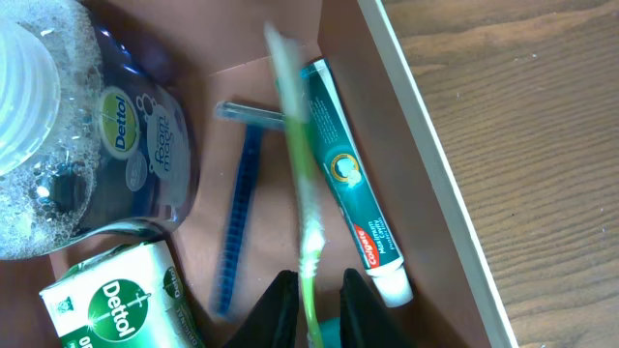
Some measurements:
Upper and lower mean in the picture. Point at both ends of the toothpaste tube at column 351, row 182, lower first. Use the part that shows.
column 397, row 306 and column 306, row 65
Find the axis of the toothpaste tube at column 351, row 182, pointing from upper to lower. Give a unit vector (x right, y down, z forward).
(0.33, 0.92, -0.21)
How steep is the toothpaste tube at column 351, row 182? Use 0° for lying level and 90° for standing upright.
6°
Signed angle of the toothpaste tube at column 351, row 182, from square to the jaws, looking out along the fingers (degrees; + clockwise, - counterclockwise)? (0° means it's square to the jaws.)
-25
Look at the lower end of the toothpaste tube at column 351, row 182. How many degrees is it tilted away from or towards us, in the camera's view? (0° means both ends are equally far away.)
towards by 9°
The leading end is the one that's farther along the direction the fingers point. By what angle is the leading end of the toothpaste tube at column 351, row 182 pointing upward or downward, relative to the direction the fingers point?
up by 51°
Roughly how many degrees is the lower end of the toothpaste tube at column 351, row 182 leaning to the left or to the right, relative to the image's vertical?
right by 21°
